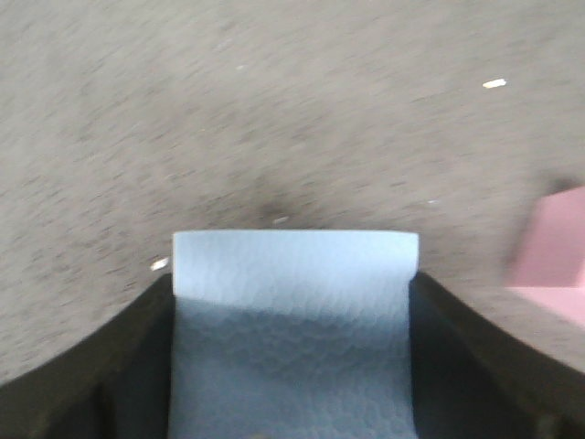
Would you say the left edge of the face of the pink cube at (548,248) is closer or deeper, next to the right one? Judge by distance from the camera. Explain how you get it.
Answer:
Normal (right, down, forward): [-0.87, -0.49, -0.05]
Result: deeper
